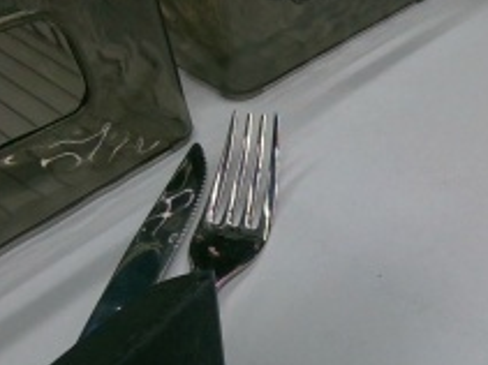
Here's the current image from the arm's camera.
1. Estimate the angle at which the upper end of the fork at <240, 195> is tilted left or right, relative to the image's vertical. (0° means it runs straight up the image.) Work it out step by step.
Ends: upper <260, 109>; lower <222, 278>
Result: right by 13°
